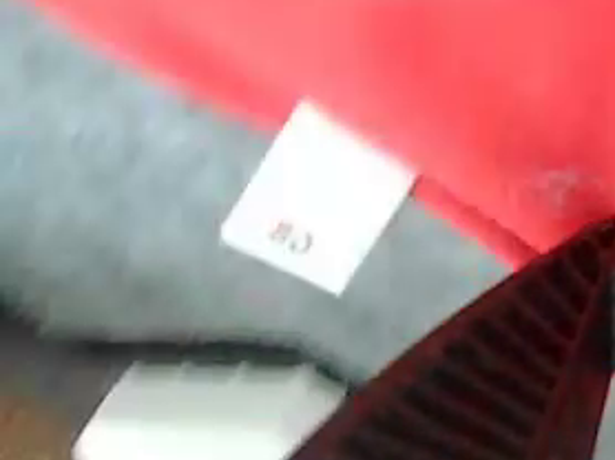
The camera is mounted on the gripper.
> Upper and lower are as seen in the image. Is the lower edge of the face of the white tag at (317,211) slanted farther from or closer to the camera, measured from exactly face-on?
Farther.
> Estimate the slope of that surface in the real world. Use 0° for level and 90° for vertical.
14°.
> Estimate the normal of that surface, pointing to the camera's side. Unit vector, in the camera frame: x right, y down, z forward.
[-0.34, 0.60, -0.72]
